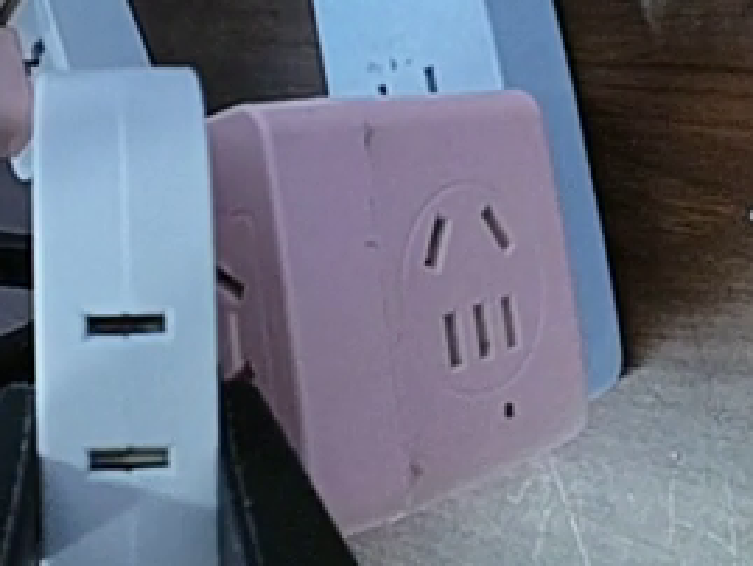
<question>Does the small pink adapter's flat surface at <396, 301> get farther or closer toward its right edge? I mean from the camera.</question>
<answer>Farther.</answer>
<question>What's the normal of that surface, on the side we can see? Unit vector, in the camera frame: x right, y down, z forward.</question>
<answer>[0.69, -0.06, -0.73]</answer>
